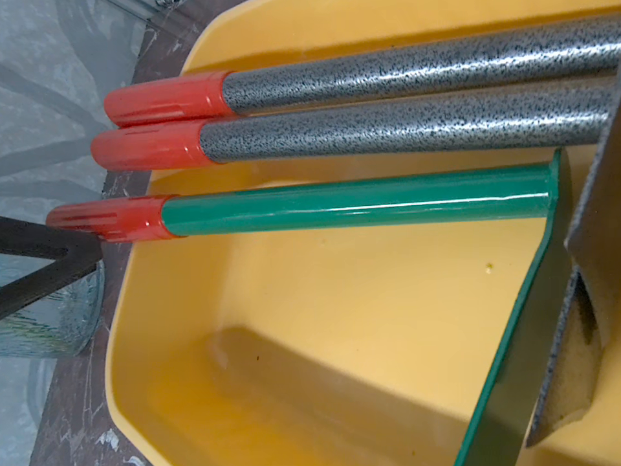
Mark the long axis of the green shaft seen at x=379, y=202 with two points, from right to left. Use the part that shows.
x=557, y=188 and x=162, y=219

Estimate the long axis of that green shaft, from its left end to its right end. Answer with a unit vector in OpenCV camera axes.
[0.74, -0.05, -0.67]

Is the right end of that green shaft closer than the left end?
yes

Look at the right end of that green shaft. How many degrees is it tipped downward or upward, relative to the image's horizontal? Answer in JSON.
{"direction": "up", "degrees": 4}

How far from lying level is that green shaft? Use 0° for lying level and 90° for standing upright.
11 degrees

